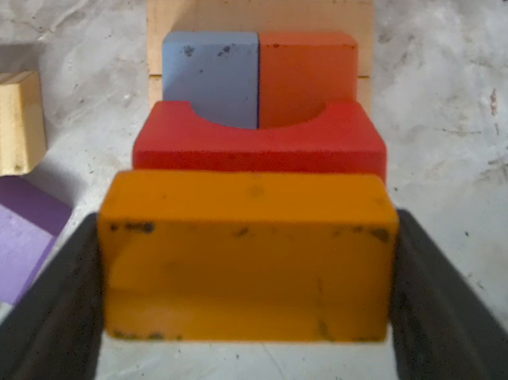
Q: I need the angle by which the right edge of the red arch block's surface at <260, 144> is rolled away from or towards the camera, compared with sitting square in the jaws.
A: 0°
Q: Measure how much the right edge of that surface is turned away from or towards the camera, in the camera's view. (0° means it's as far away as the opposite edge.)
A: away from the camera by 2°
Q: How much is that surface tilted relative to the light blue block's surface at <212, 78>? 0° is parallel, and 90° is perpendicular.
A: 85°
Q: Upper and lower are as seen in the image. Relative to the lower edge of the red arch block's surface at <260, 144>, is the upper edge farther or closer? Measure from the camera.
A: farther
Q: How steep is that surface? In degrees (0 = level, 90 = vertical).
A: 87°
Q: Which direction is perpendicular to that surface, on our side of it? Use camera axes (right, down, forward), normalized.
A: (0.01, -0.83, -0.55)
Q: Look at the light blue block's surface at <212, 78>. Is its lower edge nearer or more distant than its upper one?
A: more distant
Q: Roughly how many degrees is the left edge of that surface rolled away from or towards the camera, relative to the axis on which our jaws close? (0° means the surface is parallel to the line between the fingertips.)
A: away from the camera by 1°
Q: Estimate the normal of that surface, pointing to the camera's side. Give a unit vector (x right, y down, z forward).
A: (0.00, 0.47, -0.88)
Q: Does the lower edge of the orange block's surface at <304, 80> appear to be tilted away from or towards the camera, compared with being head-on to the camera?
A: away from the camera
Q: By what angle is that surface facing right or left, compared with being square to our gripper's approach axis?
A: left by 1°
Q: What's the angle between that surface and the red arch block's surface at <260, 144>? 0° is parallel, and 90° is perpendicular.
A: 84°
